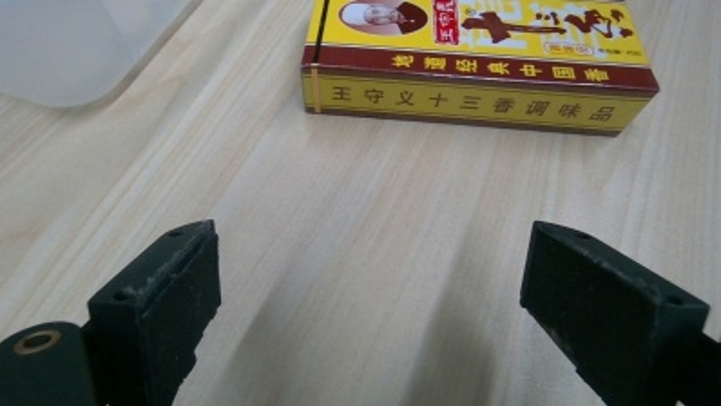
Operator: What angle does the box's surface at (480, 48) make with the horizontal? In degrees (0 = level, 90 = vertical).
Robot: 2°
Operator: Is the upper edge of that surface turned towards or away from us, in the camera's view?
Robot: away from us
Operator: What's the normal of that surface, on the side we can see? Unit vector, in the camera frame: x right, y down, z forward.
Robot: [0.03, -0.47, -0.88]
